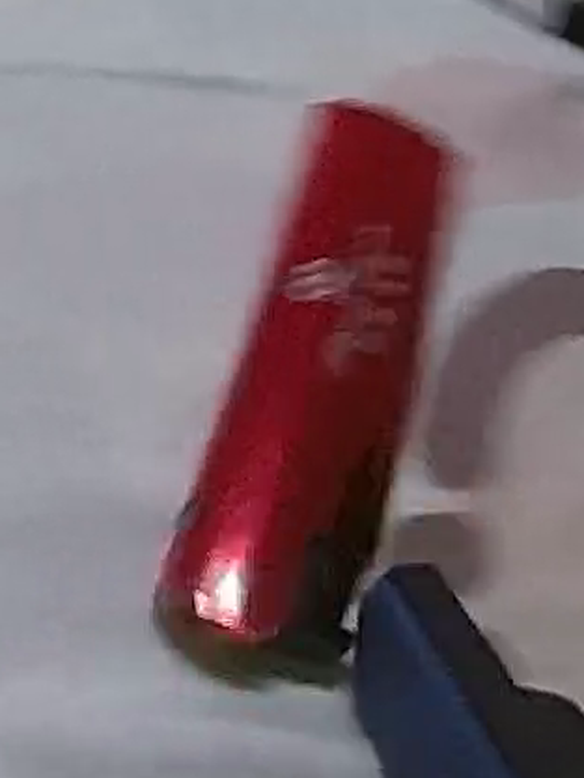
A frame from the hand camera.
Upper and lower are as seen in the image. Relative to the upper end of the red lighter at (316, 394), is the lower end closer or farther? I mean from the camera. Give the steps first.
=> Ends: lower (235, 677); upper (382, 107)
Axis, upper to lower (right, down, forward): x=-0.22, y=0.83, z=-0.51
Result: Closer.
